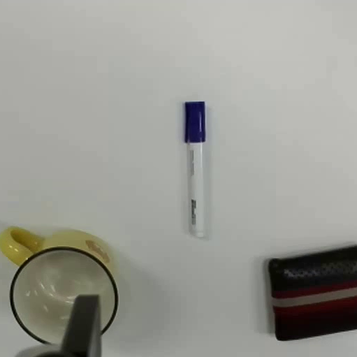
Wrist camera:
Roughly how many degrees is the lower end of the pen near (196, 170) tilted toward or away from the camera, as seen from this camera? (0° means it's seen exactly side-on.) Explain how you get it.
Ends: lower (198, 237); upper (194, 101)
Axis, upper to lower (right, down, forward): (0.05, 0.98, 0.19)
Result: 11 deg away
